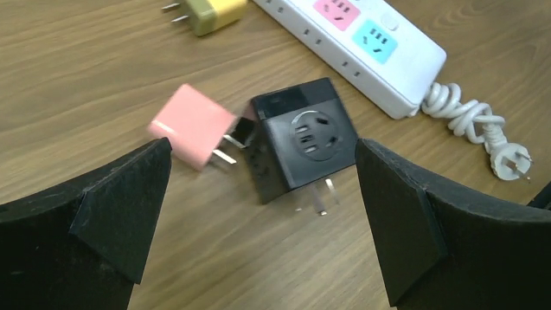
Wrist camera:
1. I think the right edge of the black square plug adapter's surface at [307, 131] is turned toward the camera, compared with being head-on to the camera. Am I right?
No.
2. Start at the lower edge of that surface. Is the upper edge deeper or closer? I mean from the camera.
Deeper.
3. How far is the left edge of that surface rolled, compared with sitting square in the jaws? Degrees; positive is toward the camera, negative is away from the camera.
16
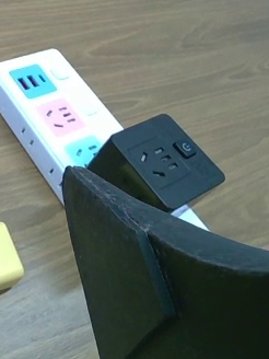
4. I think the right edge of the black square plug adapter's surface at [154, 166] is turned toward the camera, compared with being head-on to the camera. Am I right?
No.
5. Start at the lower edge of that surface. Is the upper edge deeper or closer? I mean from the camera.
Deeper.
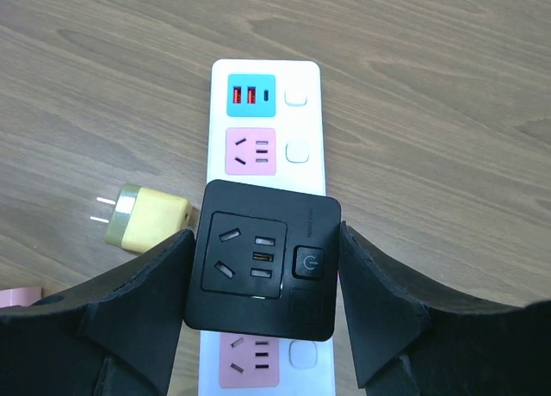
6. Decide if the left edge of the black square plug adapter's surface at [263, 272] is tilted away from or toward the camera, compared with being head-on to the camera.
Toward.
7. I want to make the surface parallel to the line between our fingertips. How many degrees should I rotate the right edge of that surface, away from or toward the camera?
Turn it 11° toward the camera.
